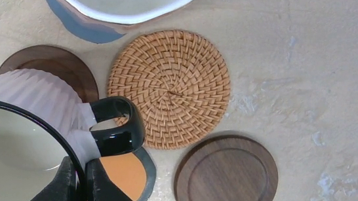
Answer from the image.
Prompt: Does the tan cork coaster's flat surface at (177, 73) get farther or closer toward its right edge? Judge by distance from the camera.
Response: farther

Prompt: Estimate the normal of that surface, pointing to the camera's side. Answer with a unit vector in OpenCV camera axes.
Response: (0.27, 0.13, -0.95)

